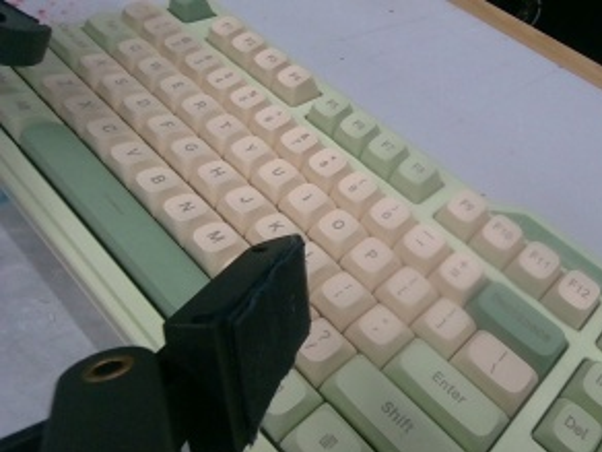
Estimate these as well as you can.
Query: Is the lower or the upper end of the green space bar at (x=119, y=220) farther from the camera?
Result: upper
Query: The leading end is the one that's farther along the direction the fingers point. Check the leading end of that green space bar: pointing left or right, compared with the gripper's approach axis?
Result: left
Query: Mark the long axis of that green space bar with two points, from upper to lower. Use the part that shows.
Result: (x=34, y=124) and (x=188, y=301)
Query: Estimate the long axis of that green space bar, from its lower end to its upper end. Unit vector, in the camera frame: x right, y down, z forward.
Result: [-0.61, -0.59, 0.53]
